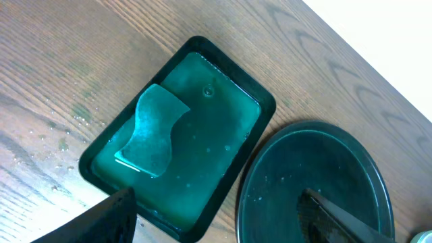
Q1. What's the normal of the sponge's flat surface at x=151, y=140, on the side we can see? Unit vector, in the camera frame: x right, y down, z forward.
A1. [0.49, -0.15, -0.86]

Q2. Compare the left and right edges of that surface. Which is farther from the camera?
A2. Right.

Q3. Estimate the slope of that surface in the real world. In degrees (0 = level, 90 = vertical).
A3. 10°.

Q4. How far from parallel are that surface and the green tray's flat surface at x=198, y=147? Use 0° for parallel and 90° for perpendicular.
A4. 9°.

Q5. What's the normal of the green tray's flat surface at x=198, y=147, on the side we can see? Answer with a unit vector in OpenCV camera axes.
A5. [0.36, -0.21, -0.91]

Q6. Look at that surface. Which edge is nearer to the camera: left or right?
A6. Left.

